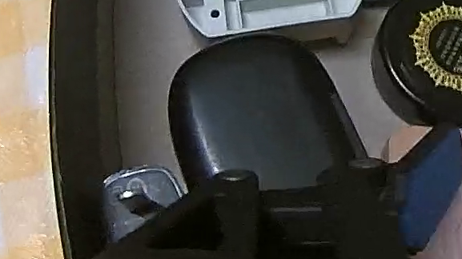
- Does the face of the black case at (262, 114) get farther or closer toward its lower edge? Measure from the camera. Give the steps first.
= Normal (right, down, forward): (-0.05, -0.28, -0.96)
Result: closer
